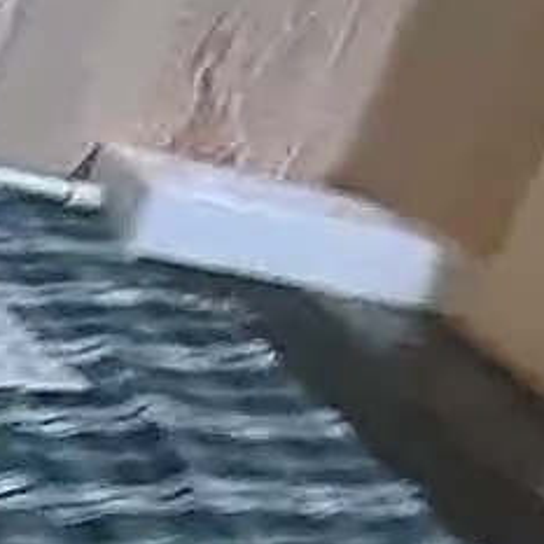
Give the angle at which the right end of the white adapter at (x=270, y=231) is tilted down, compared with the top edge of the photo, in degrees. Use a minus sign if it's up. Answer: 14
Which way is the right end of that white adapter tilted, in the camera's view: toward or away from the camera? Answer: away
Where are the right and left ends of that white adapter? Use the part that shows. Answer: (x=446, y=279) and (x=92, y=190)
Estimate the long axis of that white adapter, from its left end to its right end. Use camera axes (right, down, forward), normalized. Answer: x=0.76, y=0.16, z=0.63
